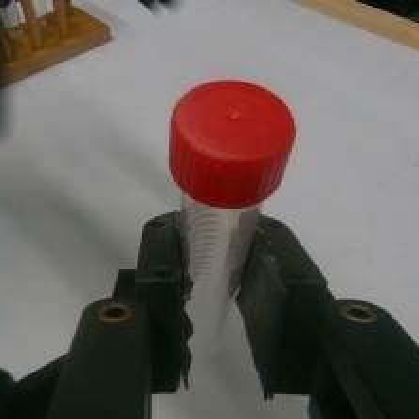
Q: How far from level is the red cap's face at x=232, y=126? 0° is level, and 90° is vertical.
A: 6 degrees
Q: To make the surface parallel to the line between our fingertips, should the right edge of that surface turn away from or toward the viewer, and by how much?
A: turn it away from the viewer by 3 degrees
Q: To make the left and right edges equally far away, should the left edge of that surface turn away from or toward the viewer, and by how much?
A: turn it away from the viewer by 5 degrees
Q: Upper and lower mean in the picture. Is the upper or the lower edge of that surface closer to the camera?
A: lower
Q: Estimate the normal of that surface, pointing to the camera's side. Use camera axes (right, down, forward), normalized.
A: x=0.03, y=-0.57, z=-0.82
